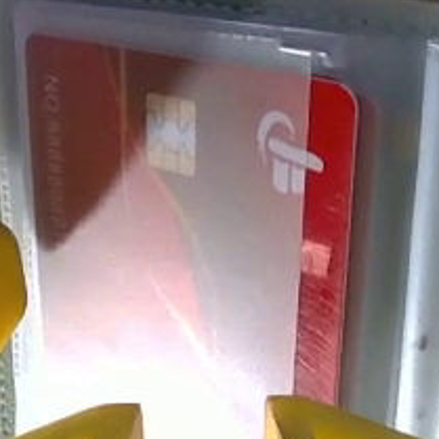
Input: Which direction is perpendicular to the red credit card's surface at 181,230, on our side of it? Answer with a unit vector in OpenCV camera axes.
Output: x=-0.58, y=0.33, z=-0.74
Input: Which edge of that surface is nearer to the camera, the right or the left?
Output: right
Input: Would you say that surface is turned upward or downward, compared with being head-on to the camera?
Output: down
